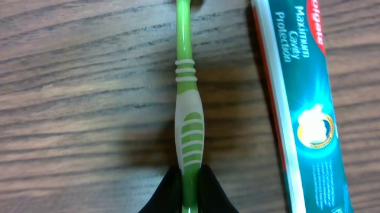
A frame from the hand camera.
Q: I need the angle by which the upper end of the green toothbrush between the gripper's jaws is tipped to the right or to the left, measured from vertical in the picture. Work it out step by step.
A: Ends: upper (x=182, y=0); lower (x=192, y=212)
Result: to the left by 3 degrees
